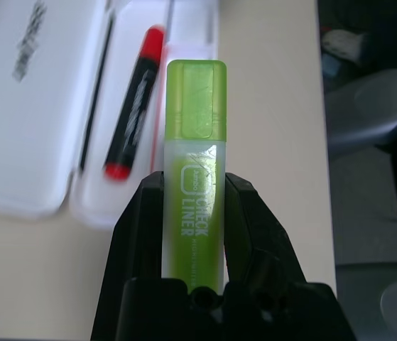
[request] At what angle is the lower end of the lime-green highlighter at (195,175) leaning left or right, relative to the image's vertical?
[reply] left by 4 deg
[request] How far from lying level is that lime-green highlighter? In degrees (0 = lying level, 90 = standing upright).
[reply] 11 deg
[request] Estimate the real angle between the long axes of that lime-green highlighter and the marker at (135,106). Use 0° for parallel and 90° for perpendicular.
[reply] 13 deg
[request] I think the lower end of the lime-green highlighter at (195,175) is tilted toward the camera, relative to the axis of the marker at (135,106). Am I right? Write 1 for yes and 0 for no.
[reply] 0
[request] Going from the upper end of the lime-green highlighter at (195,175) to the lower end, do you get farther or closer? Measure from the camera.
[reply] closer
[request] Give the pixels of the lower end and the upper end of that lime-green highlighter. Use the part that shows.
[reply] (188,291) and (202,60)
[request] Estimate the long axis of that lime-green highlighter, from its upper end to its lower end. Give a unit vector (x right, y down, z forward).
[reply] [-0.06, 0.99, -0.14]
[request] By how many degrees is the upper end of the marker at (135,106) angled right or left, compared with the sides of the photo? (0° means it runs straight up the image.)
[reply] right by 16 deg
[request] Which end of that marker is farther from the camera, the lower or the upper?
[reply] upper
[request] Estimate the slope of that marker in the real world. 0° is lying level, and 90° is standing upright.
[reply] 0 deg
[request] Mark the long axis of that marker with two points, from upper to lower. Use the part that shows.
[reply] (158,25) and (114,180)
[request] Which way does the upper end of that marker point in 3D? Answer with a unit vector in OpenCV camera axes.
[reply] [0.17, -0.93, 0.33]
